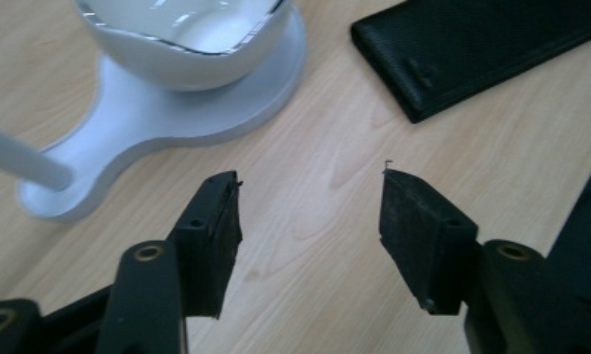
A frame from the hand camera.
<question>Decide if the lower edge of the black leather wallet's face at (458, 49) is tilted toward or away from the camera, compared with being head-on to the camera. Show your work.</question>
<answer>Normal (right, down, forward): x=-0.01, y=-0.32, z=-0.95
Result: toward</answer>
